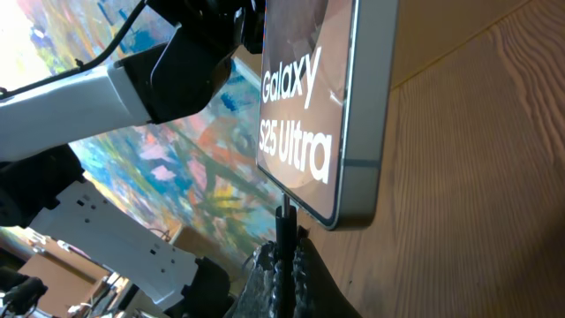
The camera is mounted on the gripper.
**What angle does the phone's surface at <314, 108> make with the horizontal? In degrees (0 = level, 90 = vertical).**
36 deg.

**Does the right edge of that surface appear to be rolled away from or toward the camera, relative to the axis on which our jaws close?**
Toward.

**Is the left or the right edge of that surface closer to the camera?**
Right.

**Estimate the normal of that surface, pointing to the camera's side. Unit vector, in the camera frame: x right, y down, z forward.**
[-0.96, -0.04, -0.29]

